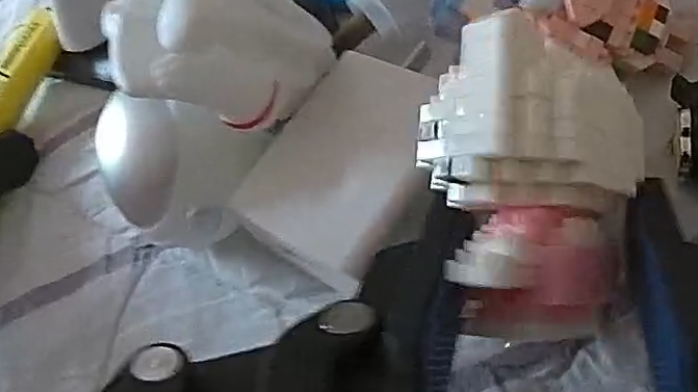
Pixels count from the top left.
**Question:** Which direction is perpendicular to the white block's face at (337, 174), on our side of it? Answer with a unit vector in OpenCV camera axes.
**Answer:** (-0.34, -0.47, -0.82)

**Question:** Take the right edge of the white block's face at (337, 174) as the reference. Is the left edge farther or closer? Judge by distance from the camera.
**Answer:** Farther.

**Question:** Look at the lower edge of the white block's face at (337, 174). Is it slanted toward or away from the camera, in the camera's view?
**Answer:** Toward the camera.

